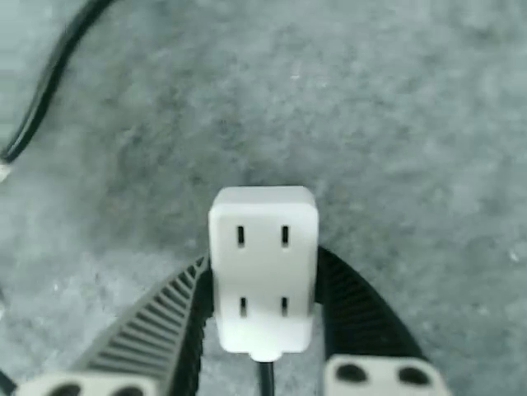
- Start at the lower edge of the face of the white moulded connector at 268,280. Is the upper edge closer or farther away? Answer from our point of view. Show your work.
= Normal (right, down, forward): x=-0.05, y=0.33, z=-0.94
Result: closer
